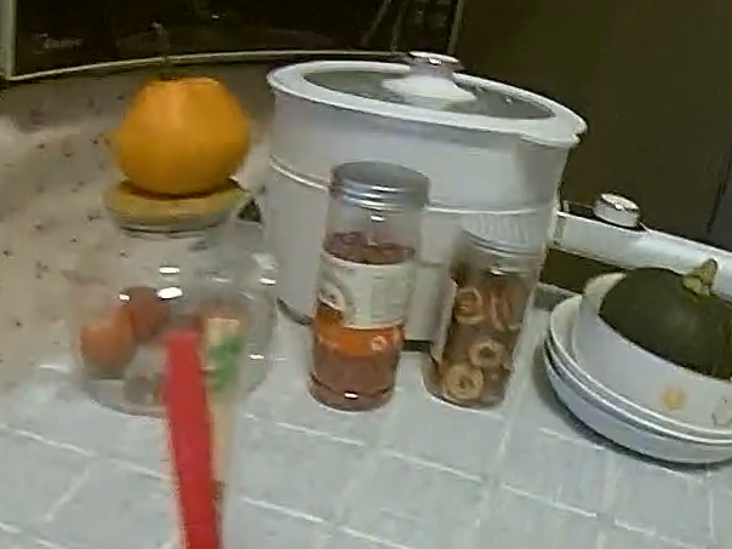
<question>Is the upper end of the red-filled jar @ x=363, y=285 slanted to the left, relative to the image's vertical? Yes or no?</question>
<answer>no</answer>
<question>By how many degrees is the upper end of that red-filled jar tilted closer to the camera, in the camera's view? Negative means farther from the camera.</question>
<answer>22</answer>
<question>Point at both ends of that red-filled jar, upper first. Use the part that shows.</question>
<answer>x=387, y=162 and x=342, y=409</answer>
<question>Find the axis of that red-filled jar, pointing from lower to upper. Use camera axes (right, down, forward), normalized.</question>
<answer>(0.16, -0.92, -0.35)</answer>
